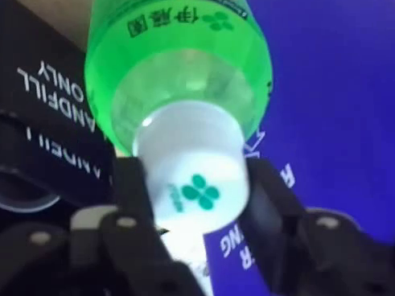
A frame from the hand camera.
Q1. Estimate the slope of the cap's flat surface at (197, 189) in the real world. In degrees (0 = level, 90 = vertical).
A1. 36 degrees

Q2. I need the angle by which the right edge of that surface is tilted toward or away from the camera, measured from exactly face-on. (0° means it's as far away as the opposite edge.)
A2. 7 degrees away

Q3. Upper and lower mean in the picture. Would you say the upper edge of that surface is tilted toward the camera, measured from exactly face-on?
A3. Yes

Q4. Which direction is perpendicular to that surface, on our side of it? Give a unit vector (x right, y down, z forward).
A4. (0.11, 0.33, -0.94)

